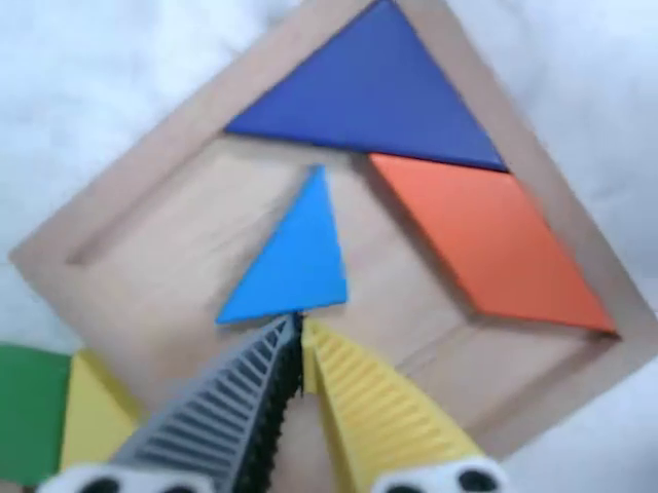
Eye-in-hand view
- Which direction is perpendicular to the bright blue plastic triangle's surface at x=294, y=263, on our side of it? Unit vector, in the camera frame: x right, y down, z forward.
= (0.02, 0.15, -0.99)
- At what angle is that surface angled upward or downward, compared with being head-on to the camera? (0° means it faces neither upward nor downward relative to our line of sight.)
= Down by 11 deg
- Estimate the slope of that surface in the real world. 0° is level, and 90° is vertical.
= 1 deg
